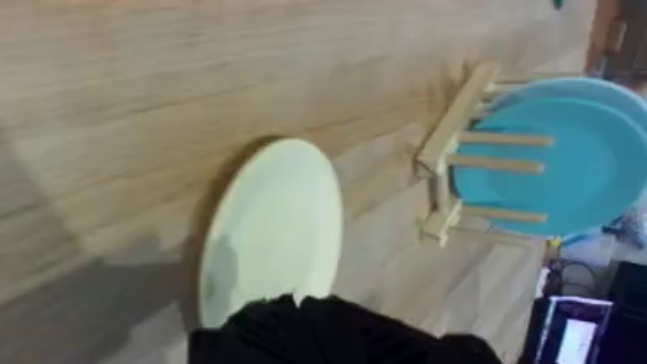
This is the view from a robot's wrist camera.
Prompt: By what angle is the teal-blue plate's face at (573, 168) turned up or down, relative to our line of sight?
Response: 32° down.

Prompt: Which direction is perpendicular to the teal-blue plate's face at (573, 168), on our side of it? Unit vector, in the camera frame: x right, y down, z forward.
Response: (-0.30, 0.54, -0.79)

